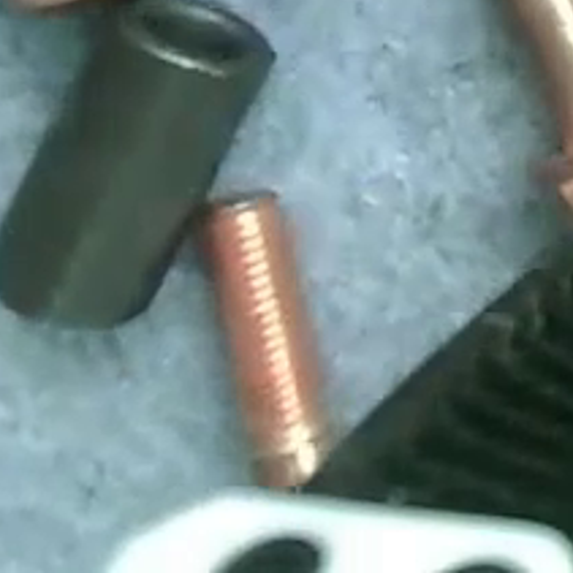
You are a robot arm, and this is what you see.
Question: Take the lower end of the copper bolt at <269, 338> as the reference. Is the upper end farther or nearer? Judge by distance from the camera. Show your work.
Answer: Ends: upper <244, 195>; lower <297, 486>
Axis, lower to upper (right, down, forward): (-0.21, -0.94, -0.25)
Result: nearer

